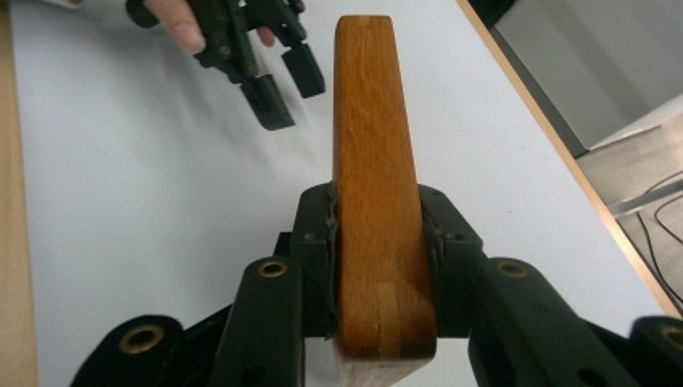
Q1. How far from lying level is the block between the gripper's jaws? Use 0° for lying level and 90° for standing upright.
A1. 4 degrees

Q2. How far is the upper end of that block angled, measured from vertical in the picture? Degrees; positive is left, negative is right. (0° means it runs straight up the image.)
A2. 6

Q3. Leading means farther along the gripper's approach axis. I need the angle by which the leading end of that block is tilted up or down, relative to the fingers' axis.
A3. Up by 42 degrees

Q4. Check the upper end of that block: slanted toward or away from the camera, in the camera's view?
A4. Away

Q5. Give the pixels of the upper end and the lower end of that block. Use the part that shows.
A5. 360,14 and 394,359

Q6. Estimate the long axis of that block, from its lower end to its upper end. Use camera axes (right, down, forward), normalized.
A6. x=-0.03, y=-0.87, z=0.50

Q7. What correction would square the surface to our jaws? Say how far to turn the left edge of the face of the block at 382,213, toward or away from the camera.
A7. Turn it away from the camera by 2 degrees

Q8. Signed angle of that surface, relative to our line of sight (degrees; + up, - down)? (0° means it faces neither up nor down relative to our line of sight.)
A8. 27

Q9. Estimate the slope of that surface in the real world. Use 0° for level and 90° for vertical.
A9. 18 degrees

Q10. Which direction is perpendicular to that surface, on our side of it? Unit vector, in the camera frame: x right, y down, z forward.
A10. x=0.05, y=-0.50, z=-0.86

